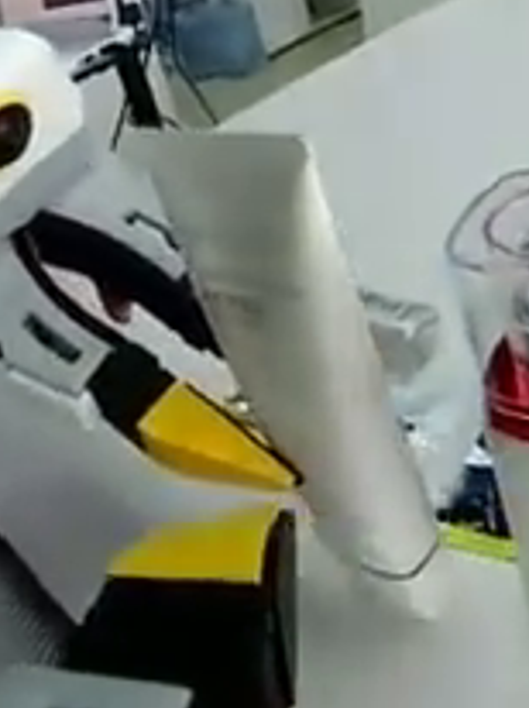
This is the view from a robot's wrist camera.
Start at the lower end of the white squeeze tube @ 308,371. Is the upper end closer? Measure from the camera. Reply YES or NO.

YES

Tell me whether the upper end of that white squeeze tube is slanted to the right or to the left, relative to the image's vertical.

to the left

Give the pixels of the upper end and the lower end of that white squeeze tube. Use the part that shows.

208,116 and 429,615

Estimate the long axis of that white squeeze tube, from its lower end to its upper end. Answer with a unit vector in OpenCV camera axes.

x=-0.35, y=-0.78, z=-0.52

